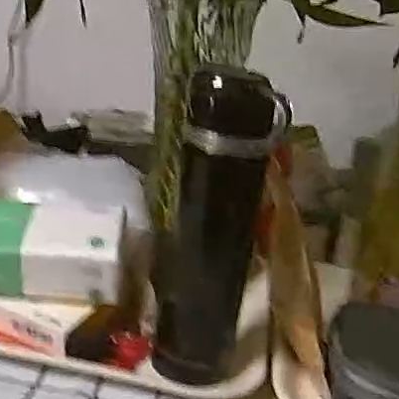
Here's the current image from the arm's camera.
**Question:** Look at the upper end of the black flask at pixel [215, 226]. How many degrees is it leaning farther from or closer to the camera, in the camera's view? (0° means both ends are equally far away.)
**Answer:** Closer to the camera by 23°

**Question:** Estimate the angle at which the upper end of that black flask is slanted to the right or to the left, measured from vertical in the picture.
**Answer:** To the right by 10°

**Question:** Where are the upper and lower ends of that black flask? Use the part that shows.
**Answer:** [239, 69] and [182, 382]

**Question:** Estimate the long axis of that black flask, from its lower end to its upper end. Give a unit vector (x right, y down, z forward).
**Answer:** [0.18, -0.92, -0.34]

